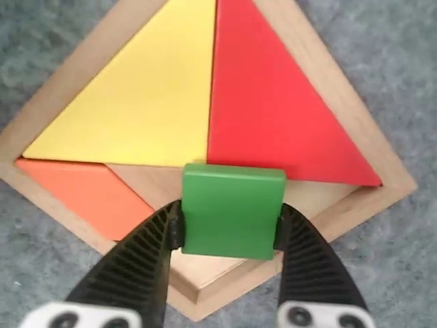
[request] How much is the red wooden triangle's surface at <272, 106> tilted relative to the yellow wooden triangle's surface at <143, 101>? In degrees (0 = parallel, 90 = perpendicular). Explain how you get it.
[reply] Normal (right, down, forward): [-0.04, 0.45, -0.89]
Other normal: [0.01, 0.45, -0.89]
Result: 3°
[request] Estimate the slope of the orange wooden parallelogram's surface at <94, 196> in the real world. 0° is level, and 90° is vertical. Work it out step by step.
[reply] Normal (right, down, forward): [0.03, 0.42, -0.91]
Up: [0.02, 0.43, -0.90]
Result: 1°
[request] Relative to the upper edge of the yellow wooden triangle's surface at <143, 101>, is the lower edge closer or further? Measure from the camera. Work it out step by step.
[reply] Normal (right, down, forward): [0.01, 0.45, -0.89]
Result: Further
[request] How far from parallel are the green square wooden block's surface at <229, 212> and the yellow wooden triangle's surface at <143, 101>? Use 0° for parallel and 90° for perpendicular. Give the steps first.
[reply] Normal (right, down, forward): [-0.03, 0.40, -0.91]
Other normal: [0.01, 0.45, -0.89]
Result: 3°
